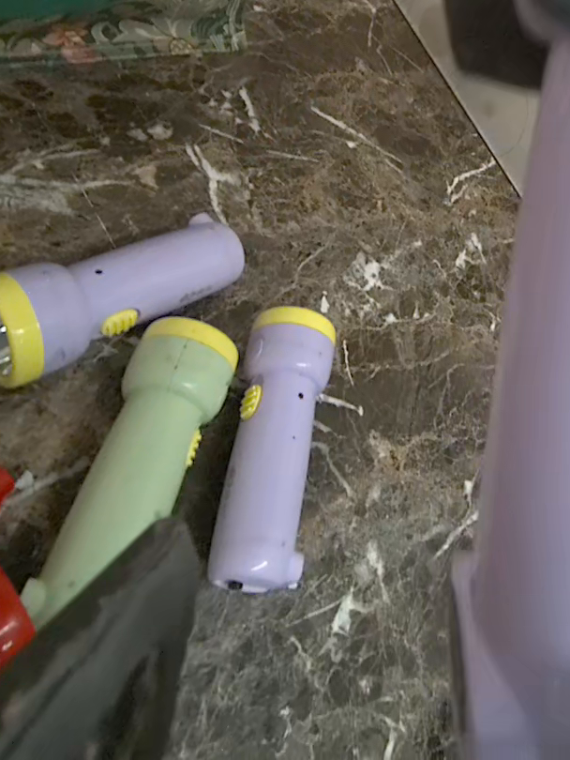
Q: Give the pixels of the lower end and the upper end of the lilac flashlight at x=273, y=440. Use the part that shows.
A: x=247, y=593 and x=296, y=307
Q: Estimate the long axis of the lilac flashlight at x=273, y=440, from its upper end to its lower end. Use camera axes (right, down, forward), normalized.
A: x=-0.13, y=0.91, z=-0.38
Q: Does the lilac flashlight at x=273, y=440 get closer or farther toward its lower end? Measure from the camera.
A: Closer.
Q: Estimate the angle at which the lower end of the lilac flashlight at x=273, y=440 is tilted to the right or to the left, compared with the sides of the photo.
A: 10° left.
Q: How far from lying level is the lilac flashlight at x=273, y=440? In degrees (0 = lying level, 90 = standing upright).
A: 5°.
